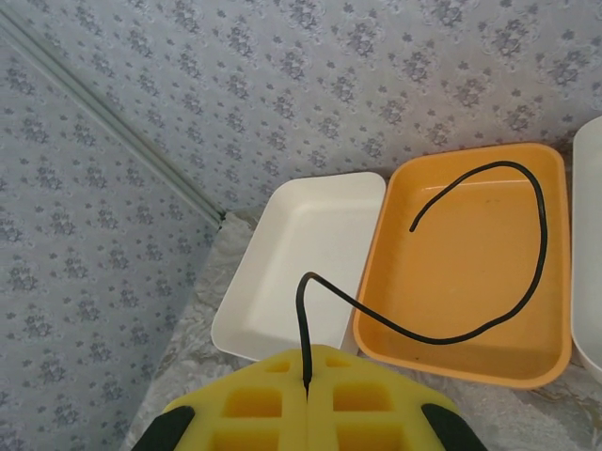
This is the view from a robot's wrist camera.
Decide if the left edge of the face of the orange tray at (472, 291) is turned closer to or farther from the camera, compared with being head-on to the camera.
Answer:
farther
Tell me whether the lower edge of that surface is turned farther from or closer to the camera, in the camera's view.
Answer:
closer
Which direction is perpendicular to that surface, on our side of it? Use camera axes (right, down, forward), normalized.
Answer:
x=-0.50, y=-0.56, z=-0.66
